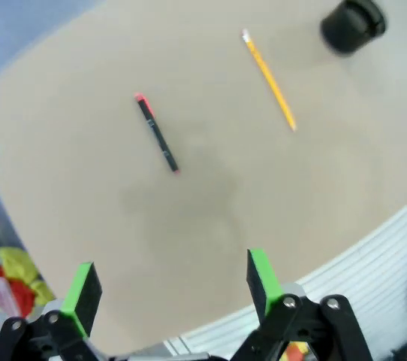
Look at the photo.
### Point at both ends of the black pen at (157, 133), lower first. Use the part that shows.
(176, 173) and (138, 93)

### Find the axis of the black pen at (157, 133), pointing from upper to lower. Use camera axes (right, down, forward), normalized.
x=0.42, y=0.90, z=0.08

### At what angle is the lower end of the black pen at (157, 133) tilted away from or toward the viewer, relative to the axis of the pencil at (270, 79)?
0°

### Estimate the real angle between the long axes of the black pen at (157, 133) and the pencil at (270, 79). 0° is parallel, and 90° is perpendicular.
1°

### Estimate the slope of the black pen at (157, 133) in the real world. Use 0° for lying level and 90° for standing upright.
1°

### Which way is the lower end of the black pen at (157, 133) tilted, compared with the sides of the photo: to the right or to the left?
Right

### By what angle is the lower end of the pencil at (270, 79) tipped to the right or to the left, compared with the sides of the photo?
Right by 28°

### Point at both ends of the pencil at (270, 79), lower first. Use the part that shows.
(295, 130) and (241, 30)

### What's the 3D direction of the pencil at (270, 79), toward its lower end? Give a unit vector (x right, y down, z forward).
x=0.43, y=0.90, z=0.08

